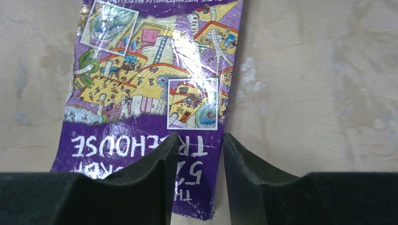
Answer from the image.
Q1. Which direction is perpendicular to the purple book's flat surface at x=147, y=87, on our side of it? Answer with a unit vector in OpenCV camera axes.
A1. [-0.17, -0.12, -0.98]

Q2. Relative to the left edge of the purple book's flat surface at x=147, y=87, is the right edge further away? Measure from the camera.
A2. no

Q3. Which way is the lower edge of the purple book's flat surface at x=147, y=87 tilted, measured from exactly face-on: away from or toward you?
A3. toward me

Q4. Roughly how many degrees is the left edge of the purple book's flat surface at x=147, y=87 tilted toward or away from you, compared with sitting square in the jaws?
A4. 9° away from me

